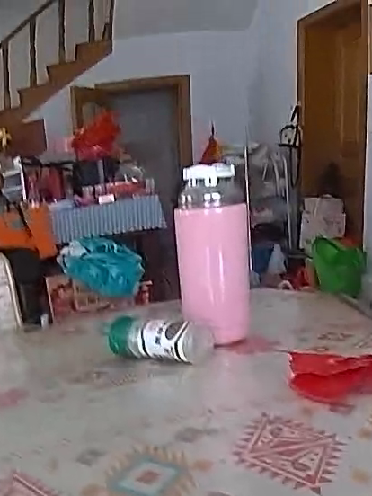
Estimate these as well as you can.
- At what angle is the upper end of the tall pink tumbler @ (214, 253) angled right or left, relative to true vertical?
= 1° right
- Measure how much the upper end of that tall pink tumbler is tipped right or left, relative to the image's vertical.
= 3° left
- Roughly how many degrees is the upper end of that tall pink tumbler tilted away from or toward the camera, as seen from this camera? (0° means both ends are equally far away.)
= 6° toward the camera
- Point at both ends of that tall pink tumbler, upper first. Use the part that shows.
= (210, 163) and (219, 345)
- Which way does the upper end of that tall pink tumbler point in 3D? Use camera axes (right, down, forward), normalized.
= x=-0.09, y=-0.99, z=-0.08
